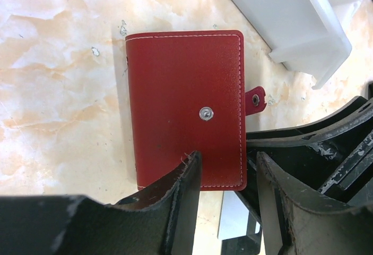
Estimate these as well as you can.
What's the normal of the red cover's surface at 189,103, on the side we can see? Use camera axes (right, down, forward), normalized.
[-0.18, 0.12, -0.98]
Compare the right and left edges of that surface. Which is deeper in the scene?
the left edge
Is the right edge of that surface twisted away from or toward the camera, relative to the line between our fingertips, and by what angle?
0 deg
